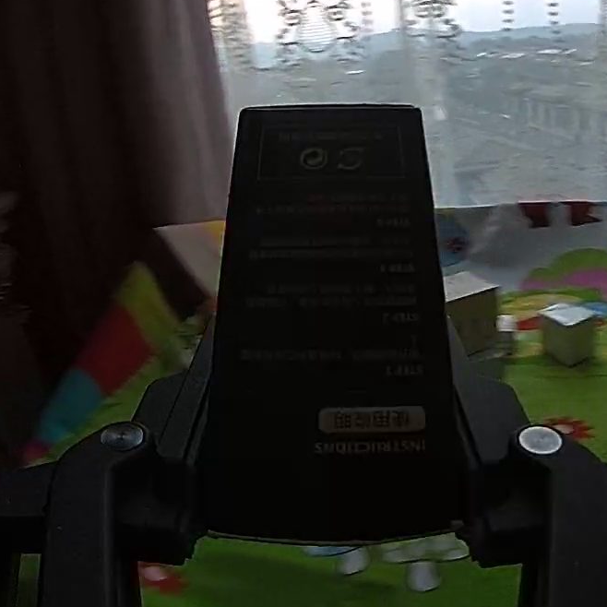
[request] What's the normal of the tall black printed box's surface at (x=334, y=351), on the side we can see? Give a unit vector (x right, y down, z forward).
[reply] x=-0.07, y=-0.41, z=-0.91
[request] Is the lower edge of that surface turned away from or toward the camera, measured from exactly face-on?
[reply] Toward.
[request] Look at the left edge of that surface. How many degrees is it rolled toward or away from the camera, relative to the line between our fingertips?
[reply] 3 degrees away.
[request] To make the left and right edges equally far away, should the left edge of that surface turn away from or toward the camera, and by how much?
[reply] Turn it 1 degree toward the camera.
